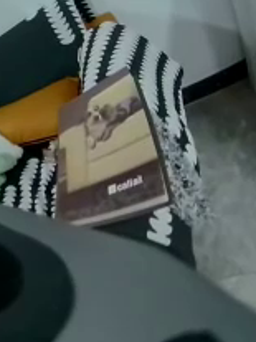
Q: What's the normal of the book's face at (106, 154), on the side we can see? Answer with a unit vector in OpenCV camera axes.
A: (-0.44, -0.38, -0.81)
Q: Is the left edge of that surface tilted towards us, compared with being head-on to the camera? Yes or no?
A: no
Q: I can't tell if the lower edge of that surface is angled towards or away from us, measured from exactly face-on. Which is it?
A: towards
